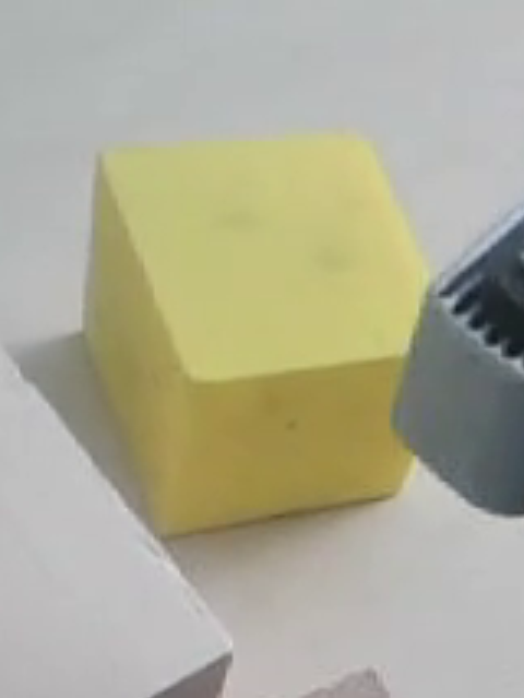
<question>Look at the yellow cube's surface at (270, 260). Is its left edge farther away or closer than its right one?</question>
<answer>closer</answer>
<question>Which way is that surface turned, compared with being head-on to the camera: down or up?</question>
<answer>up</answer>
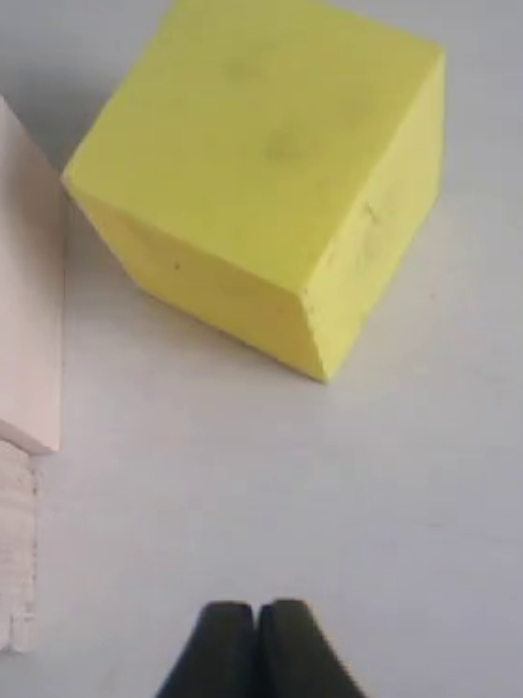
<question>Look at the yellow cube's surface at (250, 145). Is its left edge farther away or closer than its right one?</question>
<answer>farther away</answer>
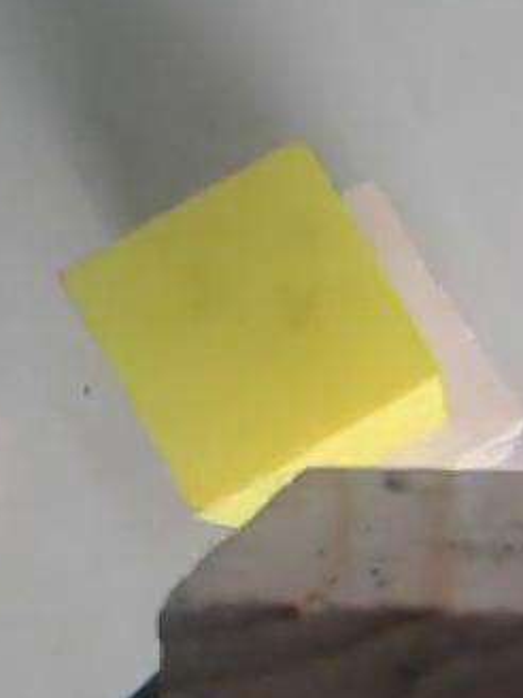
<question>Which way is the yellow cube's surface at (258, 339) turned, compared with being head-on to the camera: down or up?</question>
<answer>up</answer>
